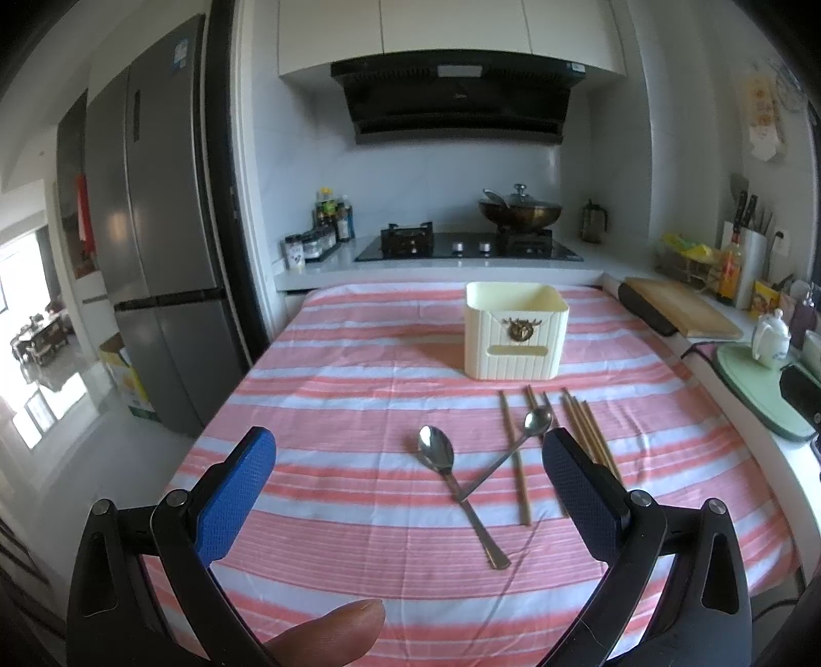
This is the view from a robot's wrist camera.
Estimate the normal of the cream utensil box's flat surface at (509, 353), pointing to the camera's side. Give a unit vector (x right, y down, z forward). [-0.14, 0.48, -0.87]
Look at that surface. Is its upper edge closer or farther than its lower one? closer
